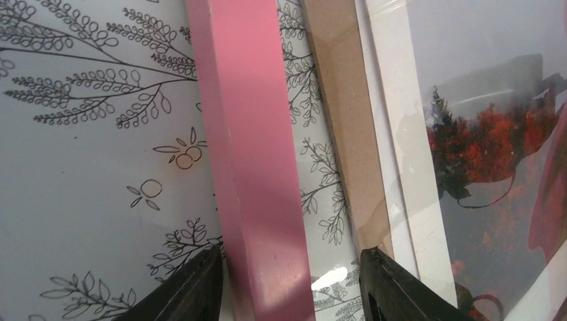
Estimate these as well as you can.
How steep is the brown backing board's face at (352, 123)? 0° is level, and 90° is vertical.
1 degree

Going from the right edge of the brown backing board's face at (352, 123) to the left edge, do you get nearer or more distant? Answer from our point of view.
Nearer

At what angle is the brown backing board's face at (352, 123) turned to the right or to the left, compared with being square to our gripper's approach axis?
Right by 30 degrees

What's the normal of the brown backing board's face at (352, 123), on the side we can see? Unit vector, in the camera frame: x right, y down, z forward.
x=0.45, y=0.05, z=-0.89

